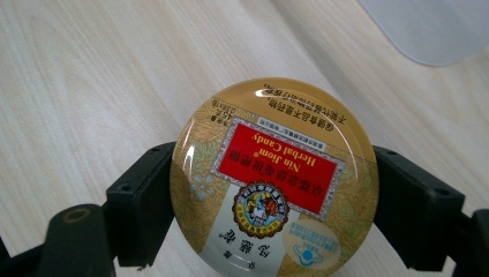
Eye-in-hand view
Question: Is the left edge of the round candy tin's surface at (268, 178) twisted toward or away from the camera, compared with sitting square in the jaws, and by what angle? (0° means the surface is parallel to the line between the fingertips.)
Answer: 2° away

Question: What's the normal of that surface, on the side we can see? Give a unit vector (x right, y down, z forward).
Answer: x=-0.02, y=-0.07, z=-1.00

